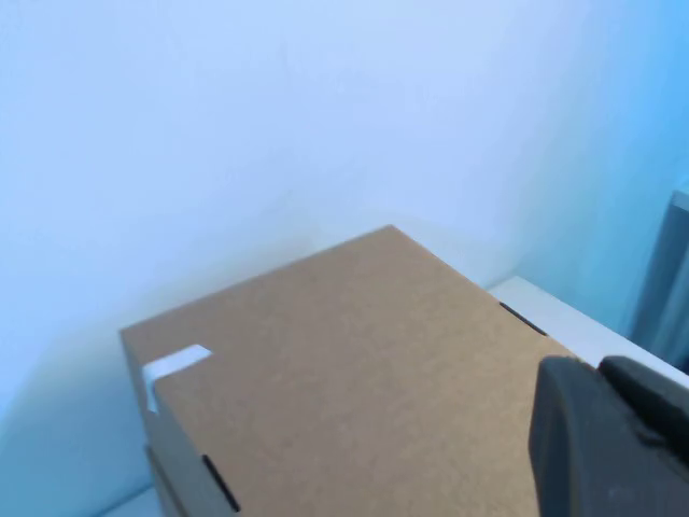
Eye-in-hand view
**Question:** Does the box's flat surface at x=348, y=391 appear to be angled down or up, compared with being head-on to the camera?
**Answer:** Up.

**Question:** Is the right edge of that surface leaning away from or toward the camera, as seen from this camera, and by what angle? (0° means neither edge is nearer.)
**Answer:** 1 degree toward.

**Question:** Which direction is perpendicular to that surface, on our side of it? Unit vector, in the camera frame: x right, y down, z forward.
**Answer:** x=-0.01, y=-0.81, z=-0.59

